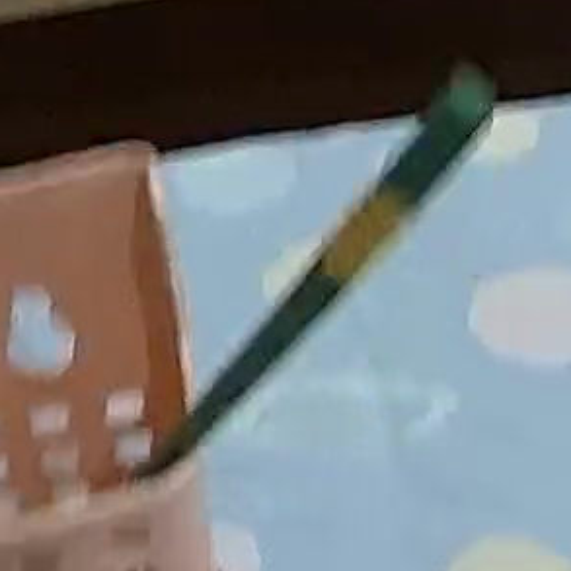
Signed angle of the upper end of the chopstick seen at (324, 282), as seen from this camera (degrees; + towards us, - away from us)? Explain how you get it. Ends: upper (489, 80); lower (148, 475)
Axis, lower to upper (right, down, forward): [0.44, -0.52, -0.73]
Result: 49
